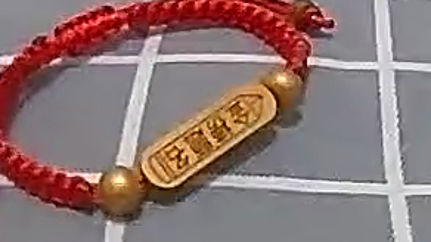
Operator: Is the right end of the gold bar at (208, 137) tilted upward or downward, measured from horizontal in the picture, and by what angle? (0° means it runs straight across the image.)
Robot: 34 deg up
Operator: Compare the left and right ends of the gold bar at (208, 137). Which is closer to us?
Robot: left
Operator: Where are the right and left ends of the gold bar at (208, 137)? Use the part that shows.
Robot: (272, 94) and (144, 181)
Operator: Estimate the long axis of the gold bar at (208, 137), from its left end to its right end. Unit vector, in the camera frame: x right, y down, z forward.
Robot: (0.73, -0.50, 0.47)
